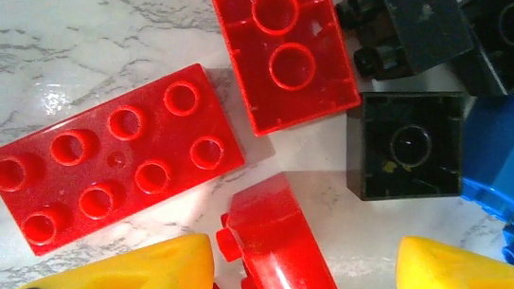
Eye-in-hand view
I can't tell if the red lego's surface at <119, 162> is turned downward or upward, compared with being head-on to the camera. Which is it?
Downward.
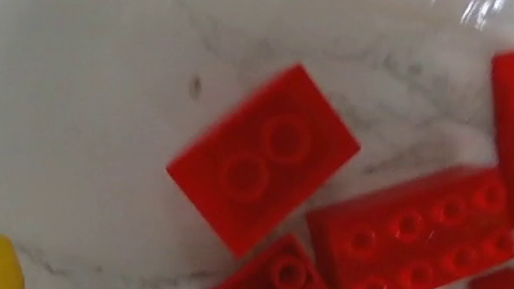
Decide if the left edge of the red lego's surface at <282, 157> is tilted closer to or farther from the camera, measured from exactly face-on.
Closer to the camera.
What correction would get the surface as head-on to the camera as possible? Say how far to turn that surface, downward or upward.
Turn it upward by 3 degrees.
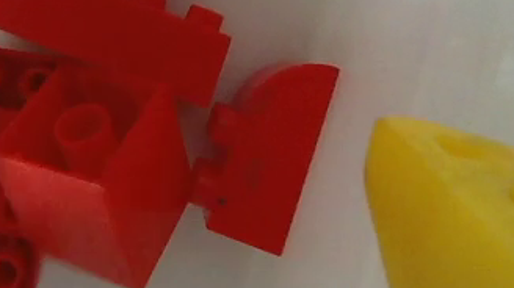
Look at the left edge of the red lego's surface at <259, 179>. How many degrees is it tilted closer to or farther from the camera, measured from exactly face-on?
Farther from the camera by 5 degrees.
